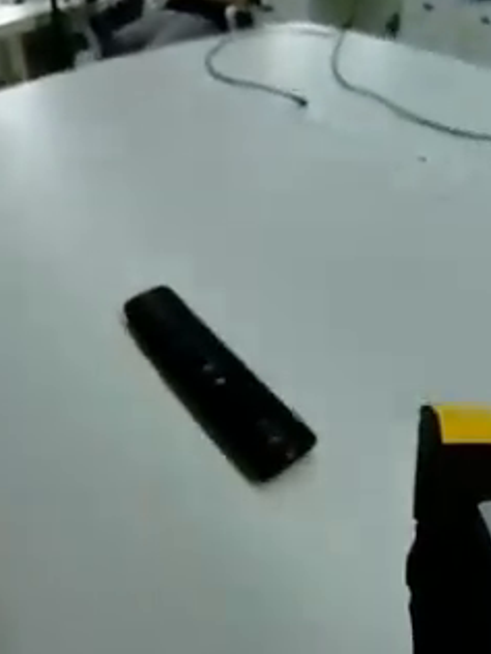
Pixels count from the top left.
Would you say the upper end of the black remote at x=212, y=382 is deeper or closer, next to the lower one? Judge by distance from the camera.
deeper
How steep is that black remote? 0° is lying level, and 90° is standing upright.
1 deg
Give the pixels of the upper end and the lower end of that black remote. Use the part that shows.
x=139, y=293 and x=289, y=467
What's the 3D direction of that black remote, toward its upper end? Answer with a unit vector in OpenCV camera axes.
[-0.62, -0.62, 0.49]
